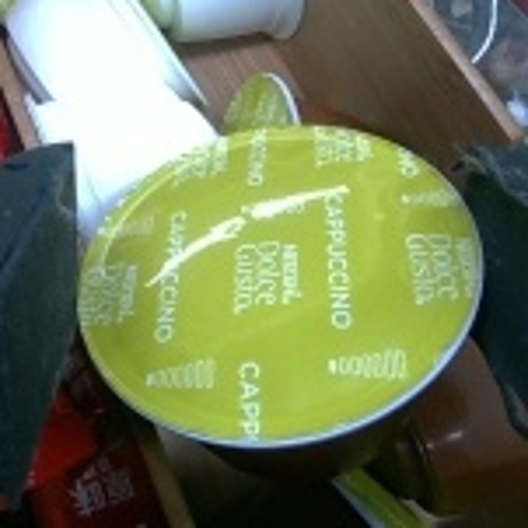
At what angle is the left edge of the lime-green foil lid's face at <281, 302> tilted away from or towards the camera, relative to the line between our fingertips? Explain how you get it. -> Normal (right, down, forward): [-0.07, -0.63, -0.78]
Line between the fingertips: [1.00, 0.00, 0.07]
Result: away by 7 degrees
